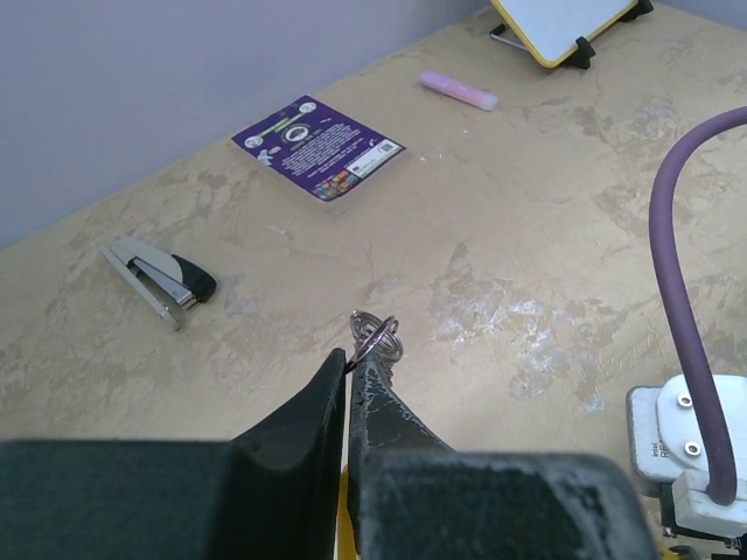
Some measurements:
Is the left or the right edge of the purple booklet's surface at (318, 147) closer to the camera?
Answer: Right.
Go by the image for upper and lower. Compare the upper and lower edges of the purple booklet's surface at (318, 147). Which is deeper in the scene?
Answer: Upper.
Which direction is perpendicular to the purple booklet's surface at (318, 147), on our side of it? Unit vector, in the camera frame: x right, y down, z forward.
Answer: [-0.13, -0.58, -0.80]
